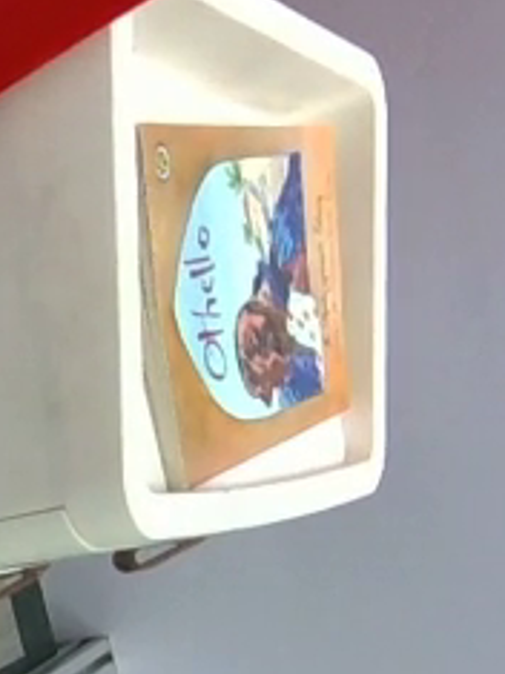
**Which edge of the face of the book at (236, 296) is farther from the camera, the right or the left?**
the right edge

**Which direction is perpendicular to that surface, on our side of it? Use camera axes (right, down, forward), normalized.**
(0.93, -0.13, -0.33)

